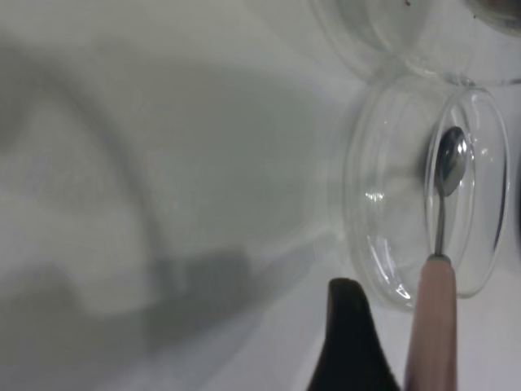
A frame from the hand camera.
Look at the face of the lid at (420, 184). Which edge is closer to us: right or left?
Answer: left
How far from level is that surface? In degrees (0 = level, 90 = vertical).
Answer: 1 degree
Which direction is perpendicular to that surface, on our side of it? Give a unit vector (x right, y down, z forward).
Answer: (0.72, 0.08, -0.69)
